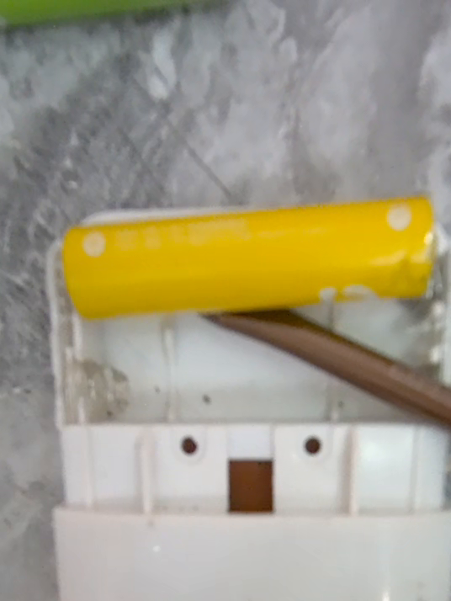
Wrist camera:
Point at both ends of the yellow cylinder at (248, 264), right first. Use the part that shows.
(434, 253) and (64, 275)
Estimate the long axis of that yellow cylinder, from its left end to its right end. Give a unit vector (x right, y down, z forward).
(0.99, -0.06, -0.16)
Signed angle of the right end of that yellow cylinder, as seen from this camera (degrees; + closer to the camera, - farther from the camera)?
7
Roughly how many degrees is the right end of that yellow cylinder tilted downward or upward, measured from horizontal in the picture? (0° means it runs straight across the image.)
up by 4 degrees
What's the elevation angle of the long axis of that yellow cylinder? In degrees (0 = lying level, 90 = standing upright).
4 degrees
